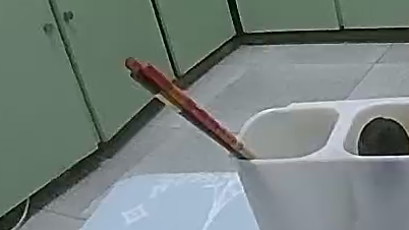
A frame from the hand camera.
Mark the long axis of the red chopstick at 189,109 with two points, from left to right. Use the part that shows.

127,58 and 252,159

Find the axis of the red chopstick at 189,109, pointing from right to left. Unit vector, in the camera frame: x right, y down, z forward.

[-0.70, -0.56, -0.45]

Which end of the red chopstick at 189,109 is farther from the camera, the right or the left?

the right end

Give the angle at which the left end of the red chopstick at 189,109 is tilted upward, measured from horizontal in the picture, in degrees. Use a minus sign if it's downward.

39

